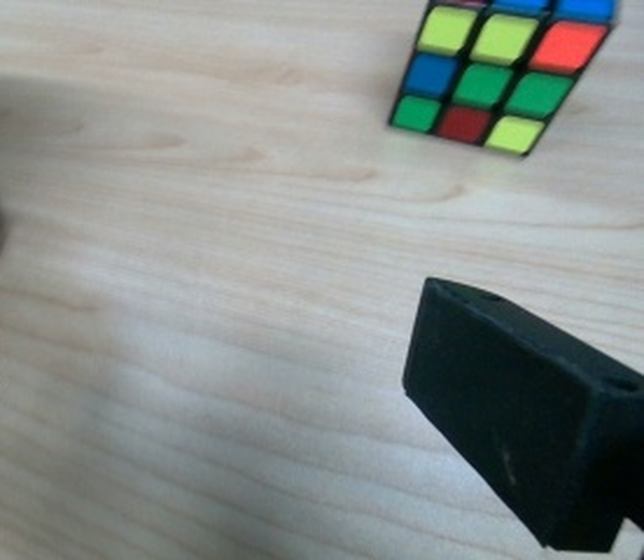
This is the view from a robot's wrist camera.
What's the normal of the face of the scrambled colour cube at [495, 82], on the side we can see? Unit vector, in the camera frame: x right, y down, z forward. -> [-0.30, 0.75, -0.60]
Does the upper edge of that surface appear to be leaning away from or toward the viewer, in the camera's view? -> toward the viewer
